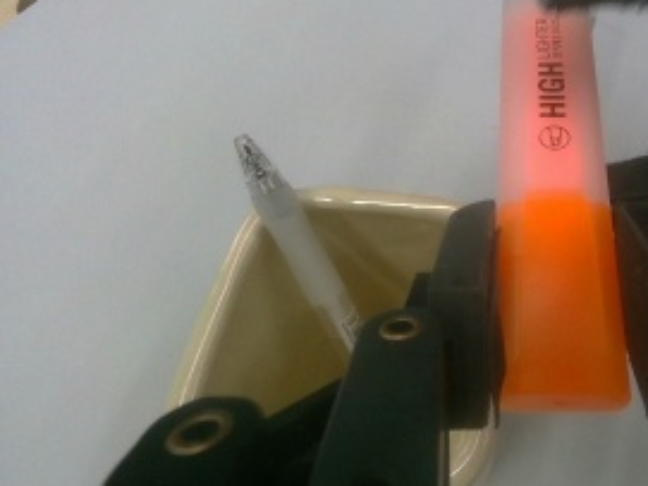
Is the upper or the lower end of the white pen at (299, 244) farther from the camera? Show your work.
Ends: upper (240, 136); lower (356, 346)
Axis, lower to upper (right, down, forward): x=-0.41, y=-0.81, z=-0.42
Result: The lower end.
